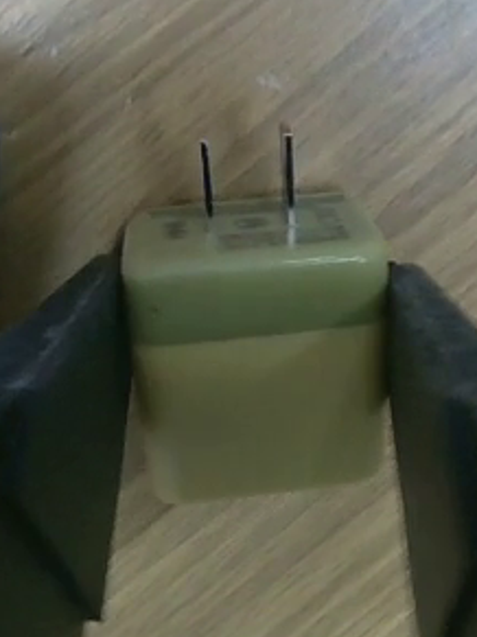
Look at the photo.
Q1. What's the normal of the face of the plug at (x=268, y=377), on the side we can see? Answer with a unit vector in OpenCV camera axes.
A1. [0.04, 0.51, -0.86]

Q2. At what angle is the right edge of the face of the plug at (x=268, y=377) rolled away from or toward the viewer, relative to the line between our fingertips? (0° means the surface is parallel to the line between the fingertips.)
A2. Away by 6°.

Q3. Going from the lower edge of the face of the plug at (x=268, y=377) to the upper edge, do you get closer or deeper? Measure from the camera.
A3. Closer.

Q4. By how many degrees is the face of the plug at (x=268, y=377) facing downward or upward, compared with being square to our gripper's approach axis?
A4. Up by 29°.

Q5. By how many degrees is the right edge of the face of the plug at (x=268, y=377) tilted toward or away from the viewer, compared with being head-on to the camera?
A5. Away by 5°.

